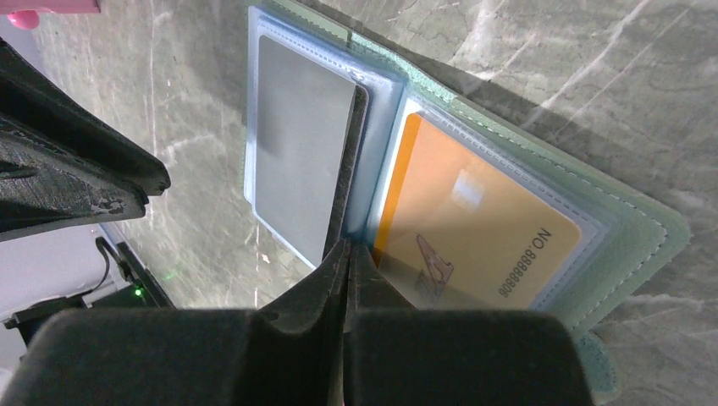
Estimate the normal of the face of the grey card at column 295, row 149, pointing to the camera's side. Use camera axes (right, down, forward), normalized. x=-0.68, y=0.33, z=-0.66
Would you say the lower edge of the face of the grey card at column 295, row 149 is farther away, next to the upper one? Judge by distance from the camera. yep
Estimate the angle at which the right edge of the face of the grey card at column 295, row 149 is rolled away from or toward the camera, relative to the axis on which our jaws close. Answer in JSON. {"direction": "toward", "degrees": 41}
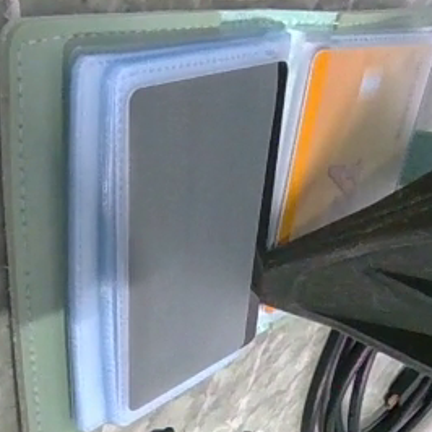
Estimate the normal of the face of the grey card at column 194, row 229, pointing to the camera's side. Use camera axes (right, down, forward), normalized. x=0.73, y=0.33, z=-0.59
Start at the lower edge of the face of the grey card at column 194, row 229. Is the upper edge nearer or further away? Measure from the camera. nearer
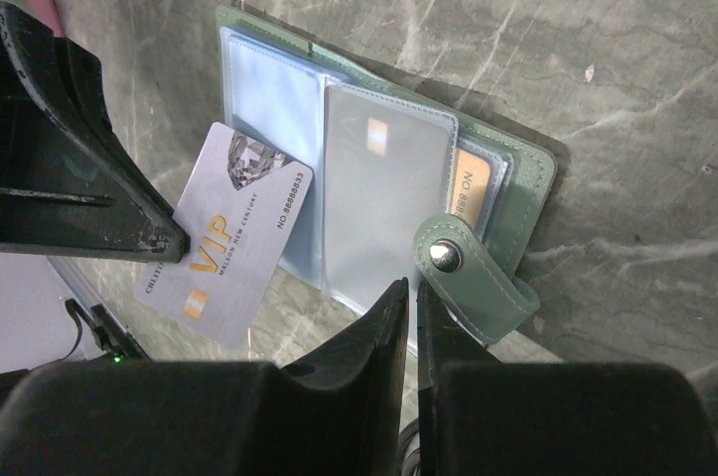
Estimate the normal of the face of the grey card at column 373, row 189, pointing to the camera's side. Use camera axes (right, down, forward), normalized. x=-0.69, y=0.35, z=-0.64
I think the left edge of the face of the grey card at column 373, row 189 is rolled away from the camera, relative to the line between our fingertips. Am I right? yep
